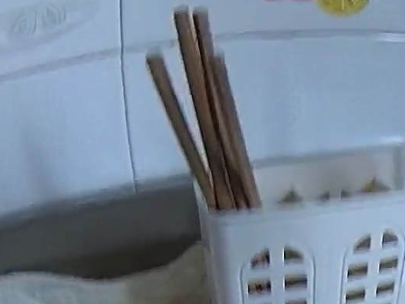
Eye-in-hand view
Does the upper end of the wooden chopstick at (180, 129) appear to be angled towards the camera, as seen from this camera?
yes

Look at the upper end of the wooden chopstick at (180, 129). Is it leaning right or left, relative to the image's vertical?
left

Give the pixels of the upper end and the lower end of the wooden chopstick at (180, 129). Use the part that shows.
(150, 53) and (214, 204)

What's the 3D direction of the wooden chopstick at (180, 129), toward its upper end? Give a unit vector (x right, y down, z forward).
[-0.32, -0.74, -0.59]

